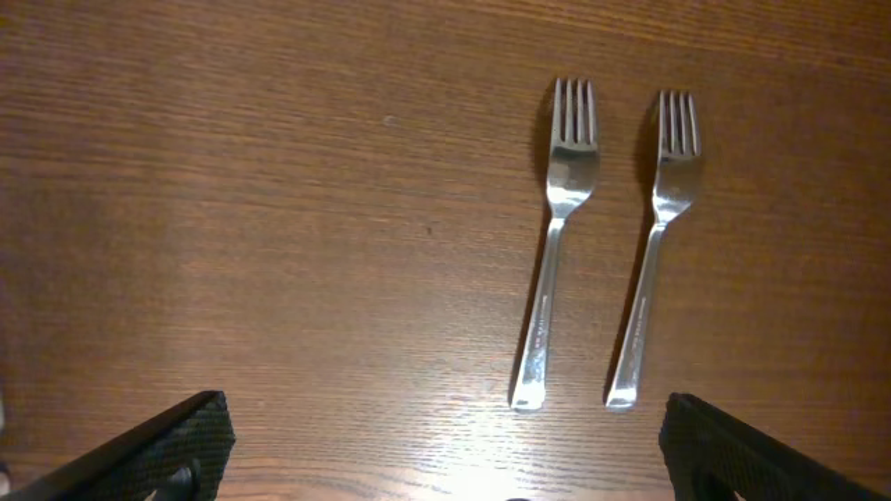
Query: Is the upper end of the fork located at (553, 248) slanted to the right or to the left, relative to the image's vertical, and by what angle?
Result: 11° to the right
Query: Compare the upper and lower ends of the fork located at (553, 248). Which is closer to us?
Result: the upper end
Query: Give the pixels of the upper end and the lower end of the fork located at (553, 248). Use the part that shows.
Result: (584, 81) and (523, 411)
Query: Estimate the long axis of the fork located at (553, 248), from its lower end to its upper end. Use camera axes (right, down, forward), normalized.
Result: [0.10, -0.94, -0.32]
